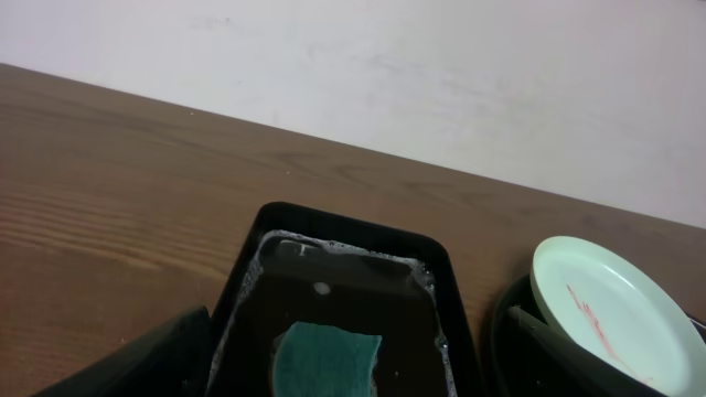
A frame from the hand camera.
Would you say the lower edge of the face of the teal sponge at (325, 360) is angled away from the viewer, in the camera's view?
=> No.
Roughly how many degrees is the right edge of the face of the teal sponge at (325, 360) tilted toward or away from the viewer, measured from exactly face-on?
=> Away by 15°.
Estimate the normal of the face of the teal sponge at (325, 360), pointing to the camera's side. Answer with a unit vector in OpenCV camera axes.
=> [0.27, -0.82, -0.50]
